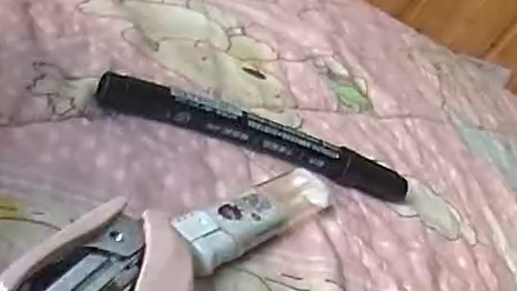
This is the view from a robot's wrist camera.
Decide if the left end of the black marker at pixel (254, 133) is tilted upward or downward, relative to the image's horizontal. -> Upward
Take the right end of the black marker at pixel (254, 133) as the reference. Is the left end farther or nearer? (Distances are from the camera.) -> Nearer
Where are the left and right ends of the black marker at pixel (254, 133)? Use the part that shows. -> (94, 87) and (407, 195)
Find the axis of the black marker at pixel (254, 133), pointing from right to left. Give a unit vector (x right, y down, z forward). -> (-0.86, -0.30, -0.41)
